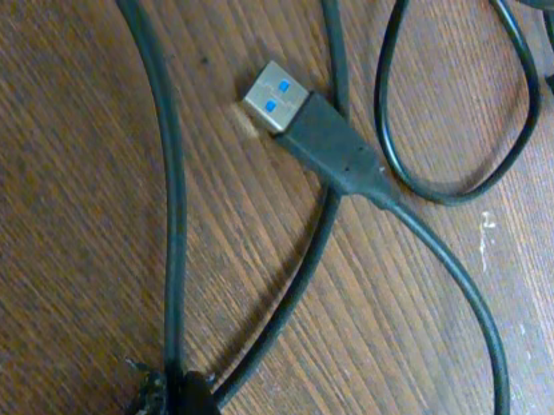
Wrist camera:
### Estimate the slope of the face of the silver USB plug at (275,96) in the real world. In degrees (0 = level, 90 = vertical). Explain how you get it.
Normal (right, down, forward): (0.45, -0.09, -0.89)
Up: (0.63, -0.01, -0.78)
Result: 13 deg

